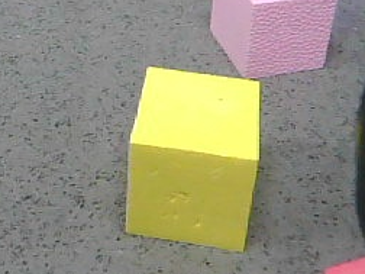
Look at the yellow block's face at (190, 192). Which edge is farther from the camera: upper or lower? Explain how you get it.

Normal (right, down, forward): [-0.12, 0.66, -0.74]
Result: lower

